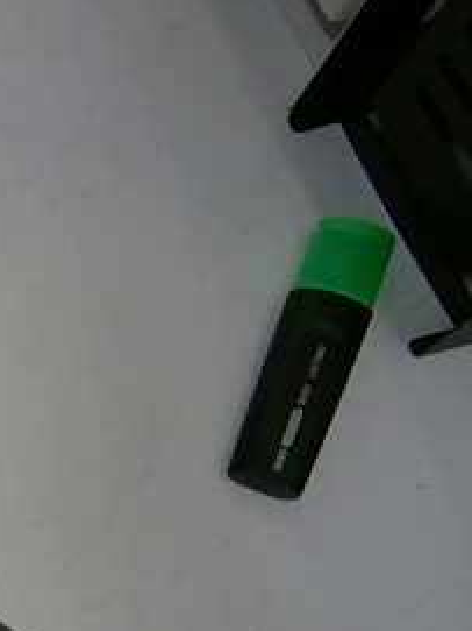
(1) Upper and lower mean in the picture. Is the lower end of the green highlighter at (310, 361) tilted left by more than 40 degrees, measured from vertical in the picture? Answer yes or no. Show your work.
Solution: Ends: lower (262, 492); upper (363, 219)
Result: no
